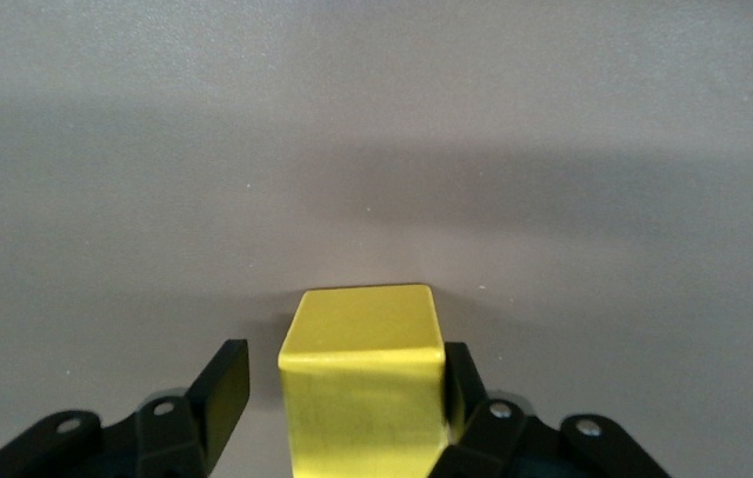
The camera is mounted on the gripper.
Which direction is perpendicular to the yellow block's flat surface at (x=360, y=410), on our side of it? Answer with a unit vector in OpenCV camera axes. x=-0.02, y=0.28, z=-0.96
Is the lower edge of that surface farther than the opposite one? Yes
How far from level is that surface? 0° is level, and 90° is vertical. 2°
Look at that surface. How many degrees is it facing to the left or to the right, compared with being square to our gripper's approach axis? 1° left
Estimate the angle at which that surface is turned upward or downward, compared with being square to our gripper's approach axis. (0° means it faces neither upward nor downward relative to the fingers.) 4° down
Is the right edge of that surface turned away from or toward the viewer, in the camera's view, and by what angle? 3° toward
